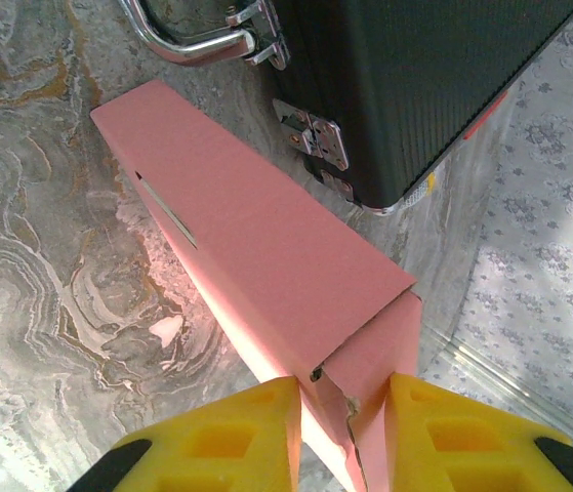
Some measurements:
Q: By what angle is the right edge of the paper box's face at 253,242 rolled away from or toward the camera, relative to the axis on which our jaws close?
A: toward the camera by 4 degrees
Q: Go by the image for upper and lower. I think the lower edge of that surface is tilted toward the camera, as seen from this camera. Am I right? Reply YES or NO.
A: YES
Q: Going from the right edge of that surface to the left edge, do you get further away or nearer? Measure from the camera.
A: further away
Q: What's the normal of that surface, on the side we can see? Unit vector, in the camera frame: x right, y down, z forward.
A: (-0.17, -0.61, -0.78)
